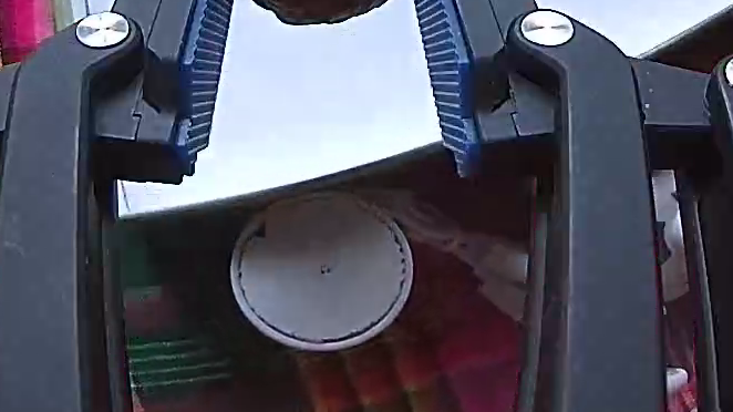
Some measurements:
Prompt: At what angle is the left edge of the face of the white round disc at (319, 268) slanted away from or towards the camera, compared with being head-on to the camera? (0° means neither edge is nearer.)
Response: 7° towards

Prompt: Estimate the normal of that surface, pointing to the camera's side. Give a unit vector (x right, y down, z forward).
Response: x=0.19, y=-0.04, z=-0.98

